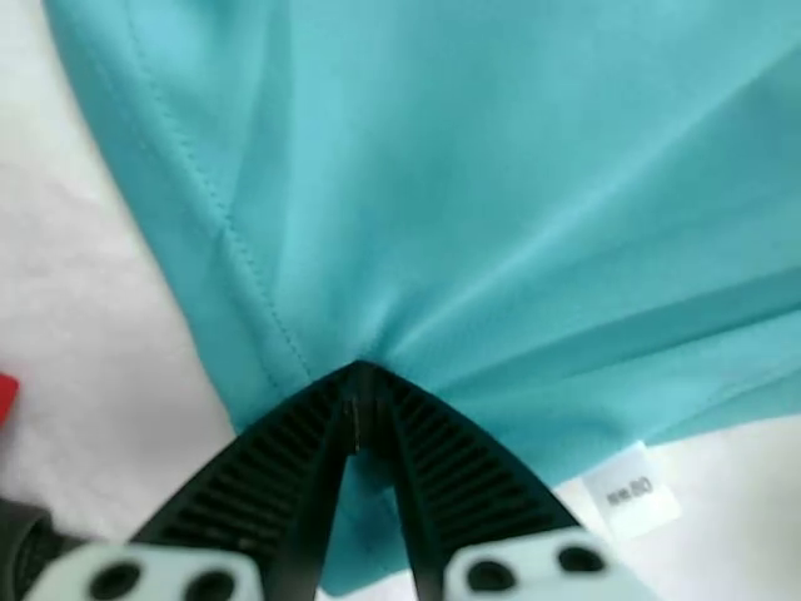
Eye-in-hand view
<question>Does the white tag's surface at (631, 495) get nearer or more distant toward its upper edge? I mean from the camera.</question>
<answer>nearer</answer>
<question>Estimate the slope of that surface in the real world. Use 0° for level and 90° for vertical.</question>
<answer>0 deg</answer>
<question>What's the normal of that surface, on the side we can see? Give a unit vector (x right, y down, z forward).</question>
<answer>(-0.02, 0.34, -0.94)</answer>
